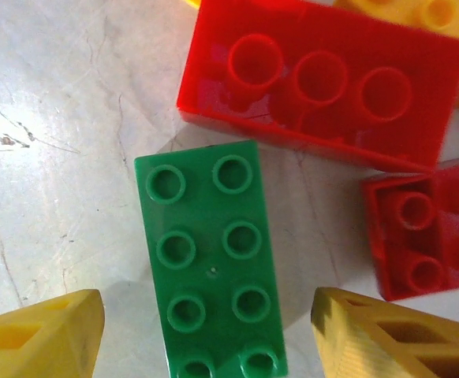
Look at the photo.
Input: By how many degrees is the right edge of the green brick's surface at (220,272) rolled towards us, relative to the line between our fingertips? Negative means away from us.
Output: 0
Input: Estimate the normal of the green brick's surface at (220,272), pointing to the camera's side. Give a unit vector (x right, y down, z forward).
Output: x=0.08, y=0.04, z=-1.00
